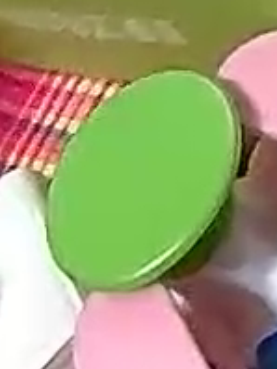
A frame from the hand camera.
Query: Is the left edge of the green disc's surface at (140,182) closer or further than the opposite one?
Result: further
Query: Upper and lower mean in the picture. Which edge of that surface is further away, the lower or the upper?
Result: the upper edge
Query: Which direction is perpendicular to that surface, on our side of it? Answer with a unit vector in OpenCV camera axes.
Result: [-0.57, -0.52, -0.64]
